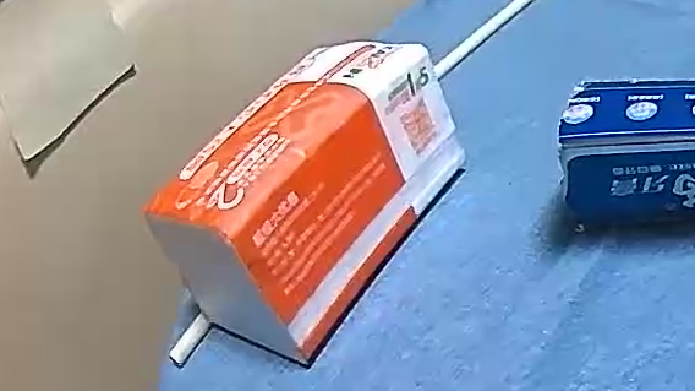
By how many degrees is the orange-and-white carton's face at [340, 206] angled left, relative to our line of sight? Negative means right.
-40
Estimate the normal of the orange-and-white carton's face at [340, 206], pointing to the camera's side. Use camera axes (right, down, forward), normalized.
(0.64, 0.07, -0.76)
